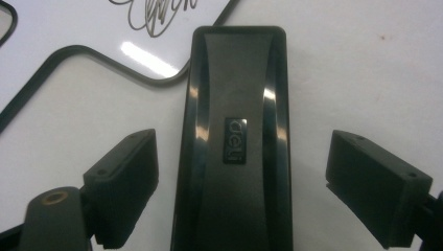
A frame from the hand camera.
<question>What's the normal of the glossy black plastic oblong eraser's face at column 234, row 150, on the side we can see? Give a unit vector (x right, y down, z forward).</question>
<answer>x=-0.05, y=-0.26, z=-0.97</answer>
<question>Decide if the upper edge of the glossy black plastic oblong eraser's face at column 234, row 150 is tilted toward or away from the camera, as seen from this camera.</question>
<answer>away from the camera</answer>
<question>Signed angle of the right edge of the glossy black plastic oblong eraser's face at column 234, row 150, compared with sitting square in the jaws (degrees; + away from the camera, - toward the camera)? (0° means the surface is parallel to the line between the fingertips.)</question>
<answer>-3</answer>
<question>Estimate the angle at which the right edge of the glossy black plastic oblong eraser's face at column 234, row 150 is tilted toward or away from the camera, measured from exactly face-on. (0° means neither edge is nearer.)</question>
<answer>0 degrees</answer>
